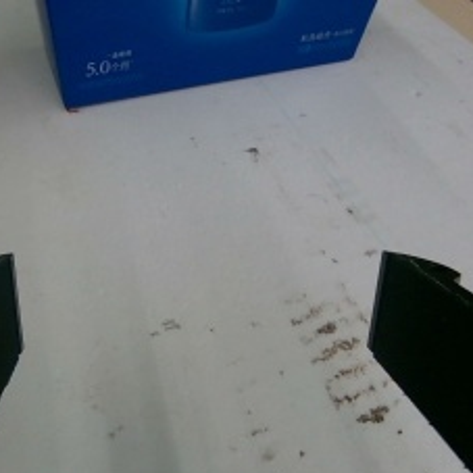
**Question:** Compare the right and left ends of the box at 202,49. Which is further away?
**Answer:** right

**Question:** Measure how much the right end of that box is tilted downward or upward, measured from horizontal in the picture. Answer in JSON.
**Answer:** {"direction": "up", "degrees": 4}

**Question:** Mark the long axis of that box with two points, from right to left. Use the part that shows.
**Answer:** 370,37 and 47,61

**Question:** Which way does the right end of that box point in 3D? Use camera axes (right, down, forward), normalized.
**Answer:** x=0.89, y=-0.17, z=0.43

